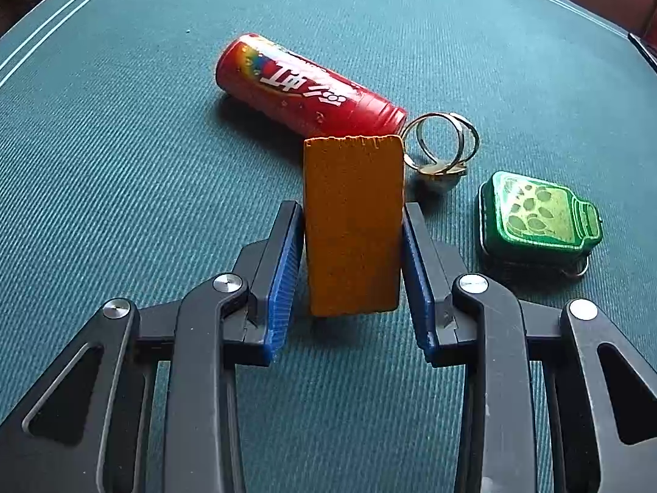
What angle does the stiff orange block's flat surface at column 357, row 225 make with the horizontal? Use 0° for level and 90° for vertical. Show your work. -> Normal (right, down, forward): [0.03, 0.39, -0.92]
Up: [0.16, -0.41, -0.90]
Result: 48°
